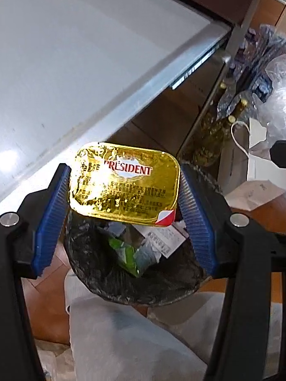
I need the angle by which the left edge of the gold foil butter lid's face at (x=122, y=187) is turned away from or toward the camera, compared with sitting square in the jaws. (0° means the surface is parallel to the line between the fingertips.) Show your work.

Normal (right, down, forward): (0.06, -0.13, -0.99)
Line between the fingertips: (1.00, -0.01, 0.09)
Result: 2 degrees away from the camera

